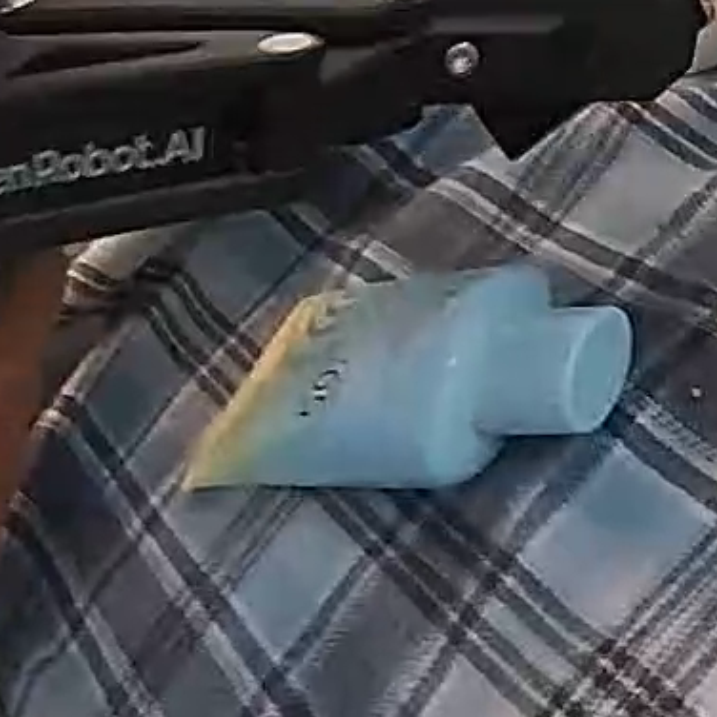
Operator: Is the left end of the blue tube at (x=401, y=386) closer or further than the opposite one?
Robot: further
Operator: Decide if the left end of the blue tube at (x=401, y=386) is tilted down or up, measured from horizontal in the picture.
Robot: down
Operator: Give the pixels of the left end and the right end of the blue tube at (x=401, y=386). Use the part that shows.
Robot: (x=177, y=454) and (x=632, y=326)
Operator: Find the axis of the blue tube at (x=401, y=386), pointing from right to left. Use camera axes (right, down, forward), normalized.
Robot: [-0.72, 0.19, 0.66]
